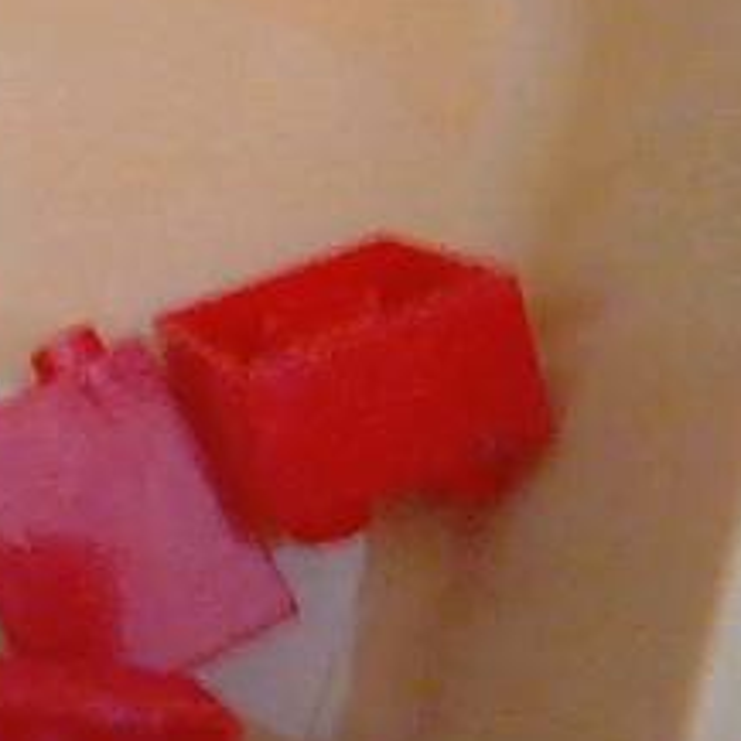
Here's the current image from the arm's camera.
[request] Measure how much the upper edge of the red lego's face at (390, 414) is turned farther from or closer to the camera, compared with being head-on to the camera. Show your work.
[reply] Normal (right, down, forward): (0.36, 0.01, -0.93)
Result: closer by 3 deg
